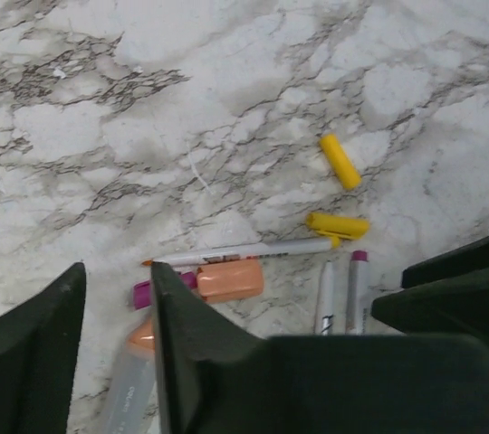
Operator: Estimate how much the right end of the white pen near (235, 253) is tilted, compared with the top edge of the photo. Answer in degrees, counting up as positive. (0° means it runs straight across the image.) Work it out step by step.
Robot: Ends: right (339, 242); left (142, 263)
Result: 6
